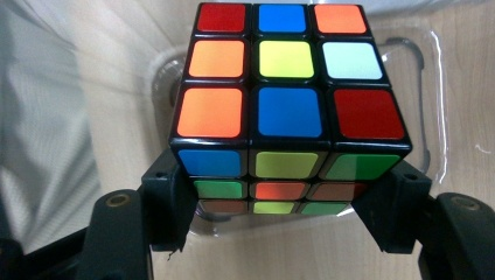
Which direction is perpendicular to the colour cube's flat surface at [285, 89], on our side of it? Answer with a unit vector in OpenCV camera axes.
[-0.01, -0.44, -0.90]
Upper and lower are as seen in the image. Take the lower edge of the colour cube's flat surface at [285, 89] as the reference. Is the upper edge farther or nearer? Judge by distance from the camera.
farther
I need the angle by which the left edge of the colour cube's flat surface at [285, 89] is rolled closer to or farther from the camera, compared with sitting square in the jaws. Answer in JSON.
{"direction": "farther", "degrees": 1}
